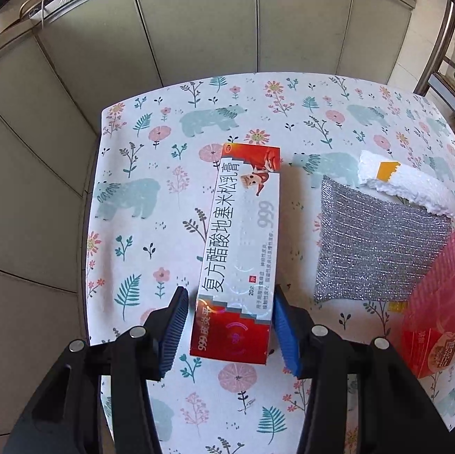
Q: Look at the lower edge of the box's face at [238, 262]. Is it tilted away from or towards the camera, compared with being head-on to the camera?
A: Towards.
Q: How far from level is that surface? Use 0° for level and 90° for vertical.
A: 1°.
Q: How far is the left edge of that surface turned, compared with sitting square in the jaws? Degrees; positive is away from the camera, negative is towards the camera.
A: 4
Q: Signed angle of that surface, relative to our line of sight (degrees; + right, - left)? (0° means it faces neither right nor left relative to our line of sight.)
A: -2
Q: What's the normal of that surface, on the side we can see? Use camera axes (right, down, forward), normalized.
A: x=-0.07, y=-0.36, z=-0.93
